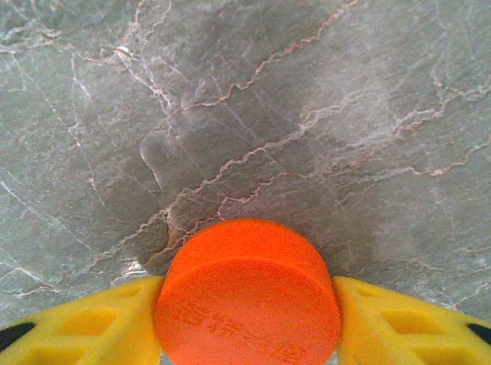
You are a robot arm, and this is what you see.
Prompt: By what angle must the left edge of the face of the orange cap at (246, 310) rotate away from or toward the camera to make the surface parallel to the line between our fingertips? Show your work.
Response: Normal (right, down, forward): (-0.05, 0.39, -0.92)
Line between the fingertips: (1.00, 0.00, -0.01)
Result: Turn it 2° toward the camera

